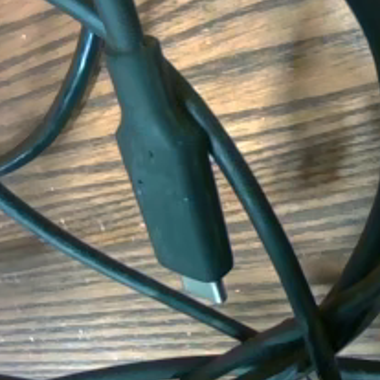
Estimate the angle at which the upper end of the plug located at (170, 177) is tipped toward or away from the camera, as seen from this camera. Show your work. Ends: upper (124, 43); lower (215, 303)
Axis, lower to upper (right, down, forward): [-0.27, -0.83, -0.48]
Result: 29 degrees toward
